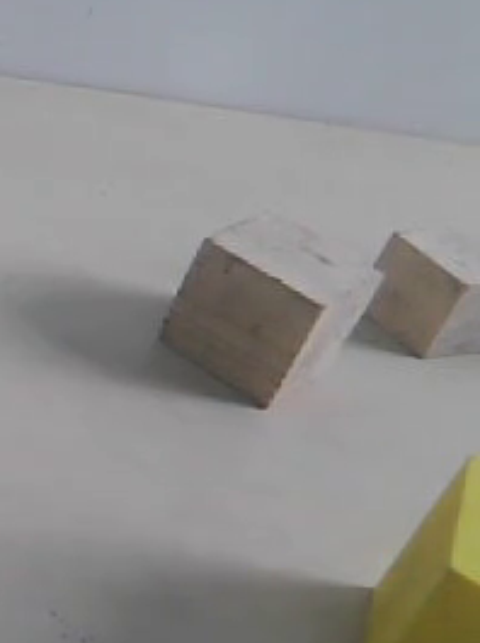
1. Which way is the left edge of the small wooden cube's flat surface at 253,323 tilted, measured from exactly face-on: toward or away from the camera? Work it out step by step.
Normal (right, down, forward): [-0.47, 0.29, -0.84]
Result: Away from the camera
